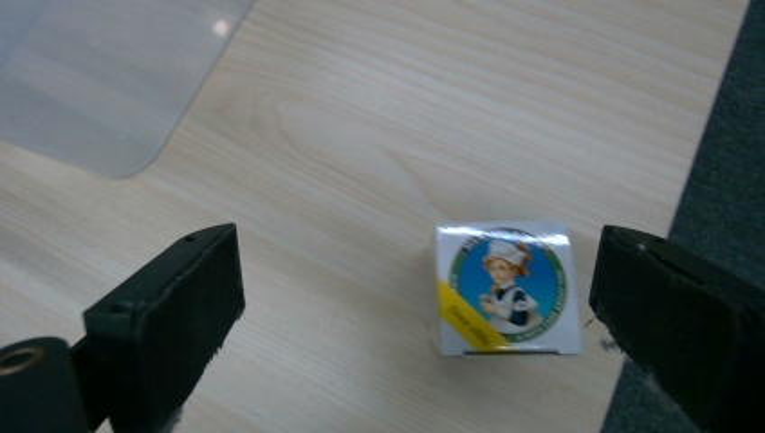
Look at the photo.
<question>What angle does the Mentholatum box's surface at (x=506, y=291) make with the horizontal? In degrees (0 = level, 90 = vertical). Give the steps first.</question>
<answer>Normal (right, down, forward): (-0.04, -0.17, -0.98)
Up: (-0.05, -0.20, -0.98)
Result: 2 degrees</answer>
